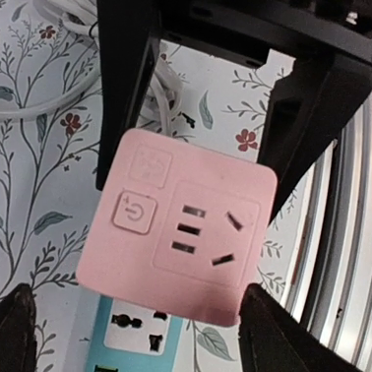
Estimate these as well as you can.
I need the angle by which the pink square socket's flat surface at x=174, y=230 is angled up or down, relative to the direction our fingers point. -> 44 degrees up
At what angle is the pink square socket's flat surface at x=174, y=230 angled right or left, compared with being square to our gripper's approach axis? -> 2 degrees right
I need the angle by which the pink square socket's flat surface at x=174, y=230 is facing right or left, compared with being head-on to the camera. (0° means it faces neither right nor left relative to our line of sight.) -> 8 degrees right
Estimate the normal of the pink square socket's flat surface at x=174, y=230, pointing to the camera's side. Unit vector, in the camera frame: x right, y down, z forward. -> x=0.16, y=-0.16, z=-0.97
